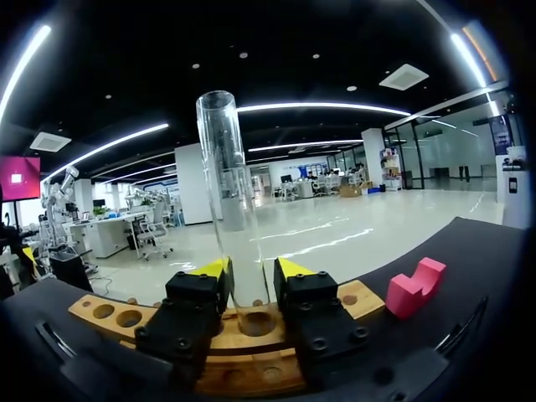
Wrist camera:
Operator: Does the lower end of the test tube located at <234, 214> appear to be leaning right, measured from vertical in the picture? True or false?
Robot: true
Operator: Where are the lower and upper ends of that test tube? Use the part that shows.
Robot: <263, 334> and <214, 91>
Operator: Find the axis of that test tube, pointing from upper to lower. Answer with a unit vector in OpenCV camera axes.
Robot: x=0.20, y=0.98, z=-0.02
